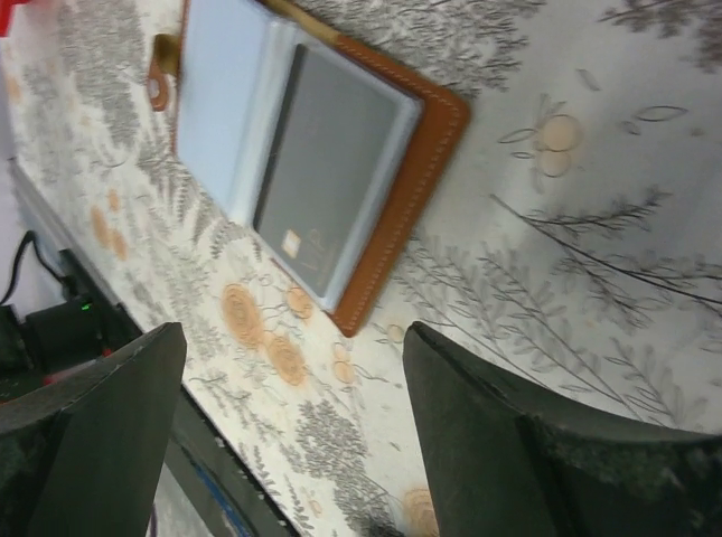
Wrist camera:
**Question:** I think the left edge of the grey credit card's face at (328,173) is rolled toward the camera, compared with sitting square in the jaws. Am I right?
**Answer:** no

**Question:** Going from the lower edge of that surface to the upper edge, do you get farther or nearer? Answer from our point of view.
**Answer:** nearer

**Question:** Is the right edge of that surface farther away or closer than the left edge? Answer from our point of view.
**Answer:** closer

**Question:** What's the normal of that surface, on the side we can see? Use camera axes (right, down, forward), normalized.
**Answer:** [-0.65, 0.26, -0.71]

